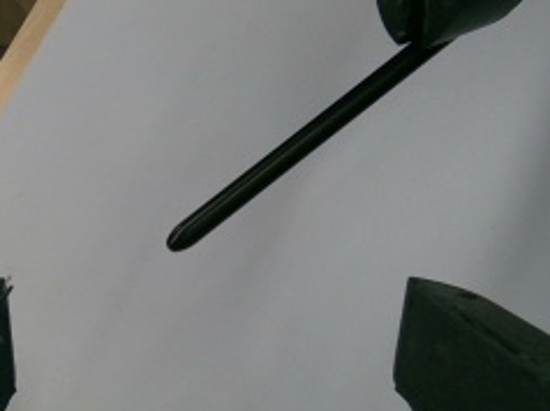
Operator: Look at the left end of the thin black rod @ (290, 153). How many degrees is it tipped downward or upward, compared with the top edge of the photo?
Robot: 38 deg downward.
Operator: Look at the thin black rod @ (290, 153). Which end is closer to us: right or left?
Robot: The left end.
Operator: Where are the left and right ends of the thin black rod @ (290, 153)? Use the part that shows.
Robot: (170, 248) and (439, 35)
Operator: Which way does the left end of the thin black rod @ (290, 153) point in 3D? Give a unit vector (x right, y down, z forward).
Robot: [-0.76, 0.60, -0.26]
